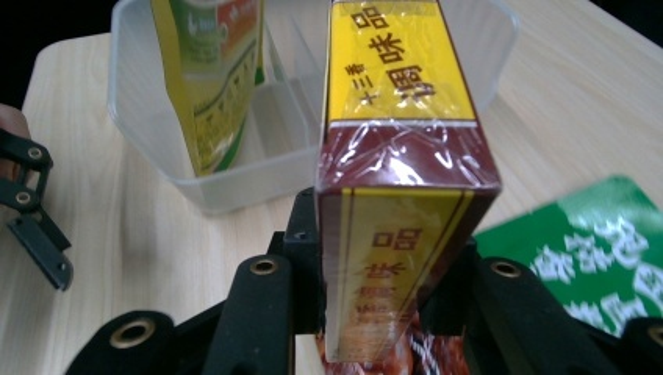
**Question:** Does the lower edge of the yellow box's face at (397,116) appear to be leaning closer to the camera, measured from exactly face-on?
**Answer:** yes

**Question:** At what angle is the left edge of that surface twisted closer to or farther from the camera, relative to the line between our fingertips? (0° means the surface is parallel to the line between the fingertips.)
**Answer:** 0 degrees

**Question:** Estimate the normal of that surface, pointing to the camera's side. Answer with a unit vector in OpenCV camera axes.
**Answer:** (0.01, -0.55, -0.84)

